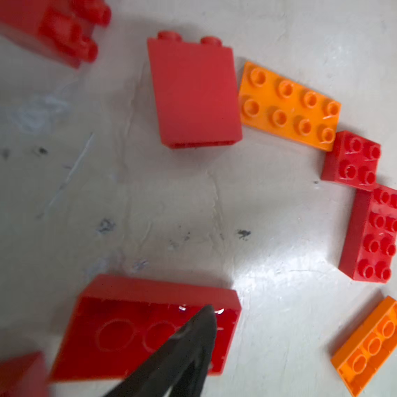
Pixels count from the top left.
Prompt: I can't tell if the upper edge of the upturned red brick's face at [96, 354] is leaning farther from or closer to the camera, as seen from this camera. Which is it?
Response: closer to the camera

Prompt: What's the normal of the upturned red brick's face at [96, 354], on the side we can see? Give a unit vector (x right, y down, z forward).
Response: [0.07, 0.08, -0.99]

